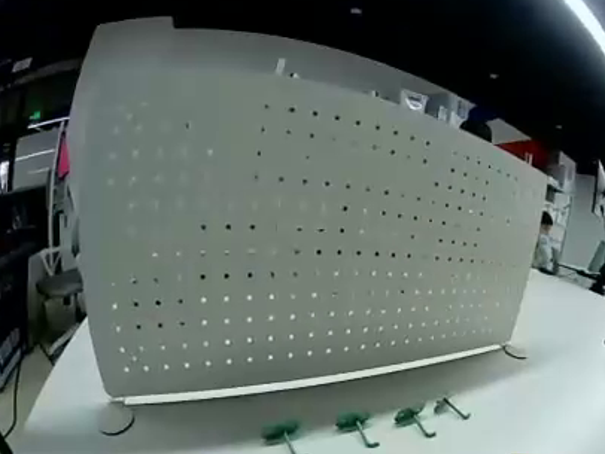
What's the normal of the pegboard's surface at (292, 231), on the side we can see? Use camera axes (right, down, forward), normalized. (0.31, 0.13, -0.94)
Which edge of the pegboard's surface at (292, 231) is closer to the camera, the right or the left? left
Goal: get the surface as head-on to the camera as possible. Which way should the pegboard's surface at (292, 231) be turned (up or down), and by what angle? turn it 8 degrees up
